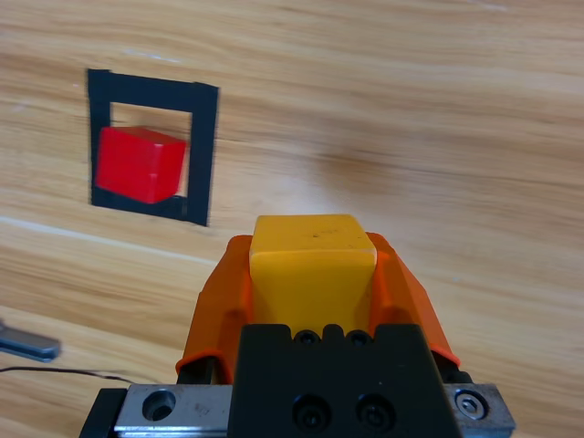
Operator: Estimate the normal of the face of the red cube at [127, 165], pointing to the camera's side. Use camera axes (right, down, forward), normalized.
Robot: x=-0.18, y=0.29, z=-0.94
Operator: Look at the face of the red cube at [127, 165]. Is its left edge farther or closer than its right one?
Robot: Farther.
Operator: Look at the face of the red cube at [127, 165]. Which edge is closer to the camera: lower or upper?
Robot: Upper.
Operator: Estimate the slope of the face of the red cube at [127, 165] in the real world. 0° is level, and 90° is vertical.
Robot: 2 deg.
